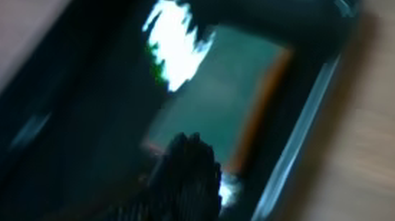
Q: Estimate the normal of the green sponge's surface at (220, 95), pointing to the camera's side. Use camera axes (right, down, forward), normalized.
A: [-0.27, -0.20, -0.94]
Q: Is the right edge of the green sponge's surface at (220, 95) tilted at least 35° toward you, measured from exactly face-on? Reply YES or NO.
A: NO
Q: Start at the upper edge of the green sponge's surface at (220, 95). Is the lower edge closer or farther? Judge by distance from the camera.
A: closer
